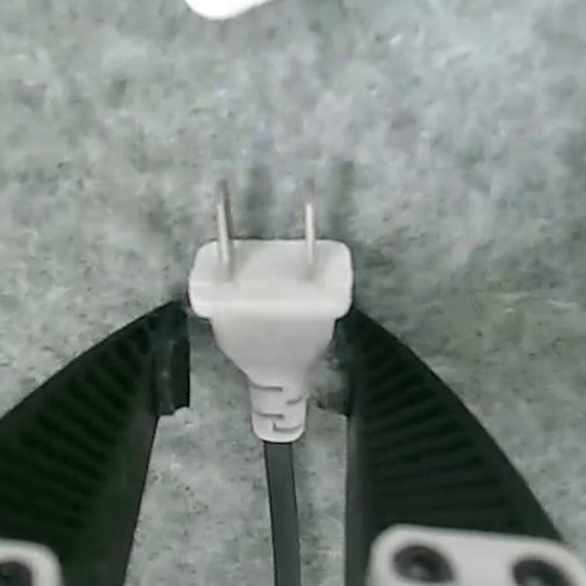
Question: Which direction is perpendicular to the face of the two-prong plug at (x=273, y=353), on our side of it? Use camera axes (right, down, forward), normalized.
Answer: [0.04, 0.66, -0.75]

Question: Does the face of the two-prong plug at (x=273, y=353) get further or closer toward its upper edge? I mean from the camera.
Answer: Closer.

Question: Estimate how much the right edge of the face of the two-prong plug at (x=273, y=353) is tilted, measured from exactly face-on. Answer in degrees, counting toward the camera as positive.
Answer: -1

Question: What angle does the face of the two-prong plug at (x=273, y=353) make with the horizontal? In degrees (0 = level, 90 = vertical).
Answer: 6°.

